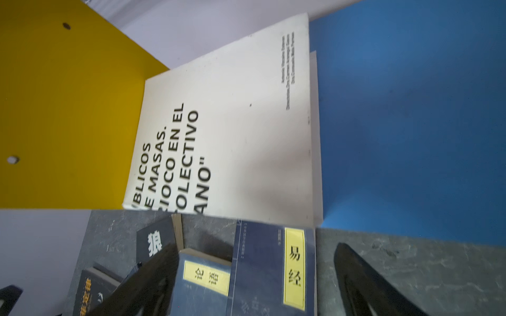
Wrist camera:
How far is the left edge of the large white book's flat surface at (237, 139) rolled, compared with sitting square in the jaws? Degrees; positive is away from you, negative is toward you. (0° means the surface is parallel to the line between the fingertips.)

29

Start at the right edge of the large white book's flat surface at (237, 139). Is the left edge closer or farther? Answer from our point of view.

farther

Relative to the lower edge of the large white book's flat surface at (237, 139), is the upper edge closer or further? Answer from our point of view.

further

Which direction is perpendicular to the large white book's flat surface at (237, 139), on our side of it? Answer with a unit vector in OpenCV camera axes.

x=-0.49, y=-0.20, z=-0.85

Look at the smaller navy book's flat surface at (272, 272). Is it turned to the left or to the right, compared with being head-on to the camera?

to the left

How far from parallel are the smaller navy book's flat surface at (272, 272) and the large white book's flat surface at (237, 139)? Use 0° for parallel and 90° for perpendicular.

9°

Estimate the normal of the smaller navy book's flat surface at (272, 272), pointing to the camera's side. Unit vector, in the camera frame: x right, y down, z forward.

x=-0.41, y=-0.34, z=-0.85

